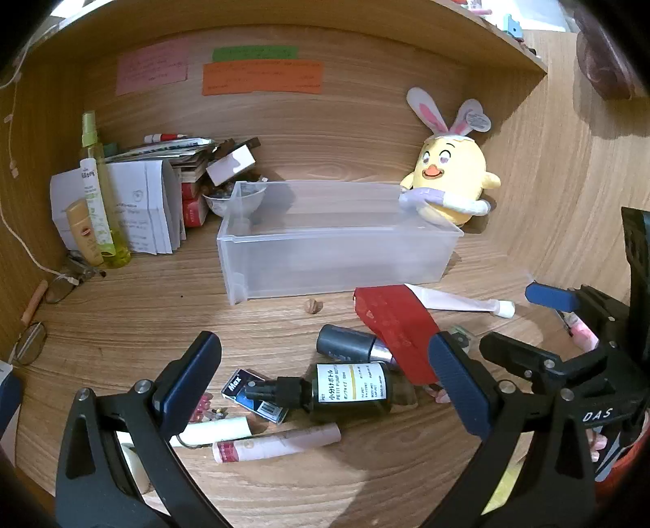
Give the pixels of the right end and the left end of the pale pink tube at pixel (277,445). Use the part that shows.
(339,429) and (213,454)
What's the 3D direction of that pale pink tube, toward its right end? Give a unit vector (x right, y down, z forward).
[0.94, -0.13, 0.32]
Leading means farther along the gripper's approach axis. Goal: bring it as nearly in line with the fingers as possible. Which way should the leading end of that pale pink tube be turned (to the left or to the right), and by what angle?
Turn it left by 71°.
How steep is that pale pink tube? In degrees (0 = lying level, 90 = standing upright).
0°.
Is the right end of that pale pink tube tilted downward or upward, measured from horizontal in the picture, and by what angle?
Up by 11°.
